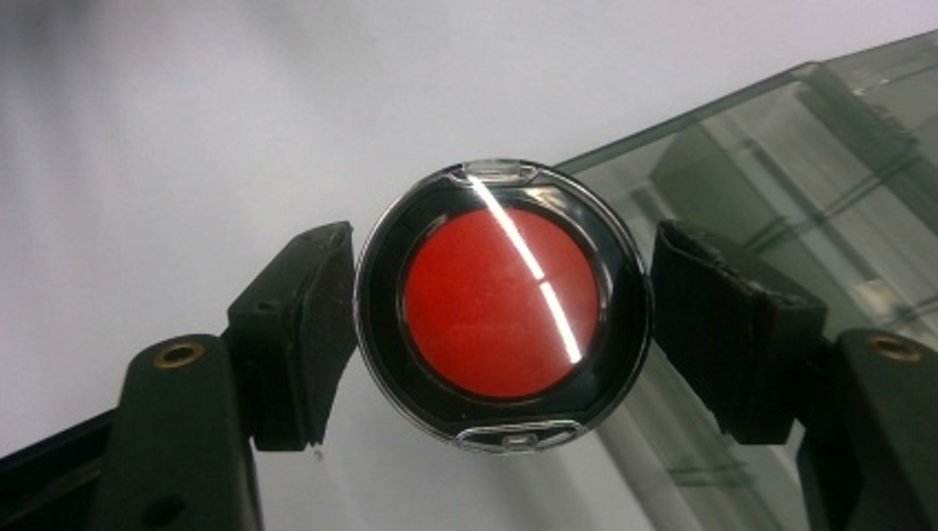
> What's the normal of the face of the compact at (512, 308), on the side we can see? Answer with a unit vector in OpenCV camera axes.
[-0.01, -0.19, -0.98]
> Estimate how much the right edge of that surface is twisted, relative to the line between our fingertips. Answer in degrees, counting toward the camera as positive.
1
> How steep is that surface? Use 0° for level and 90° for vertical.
15°
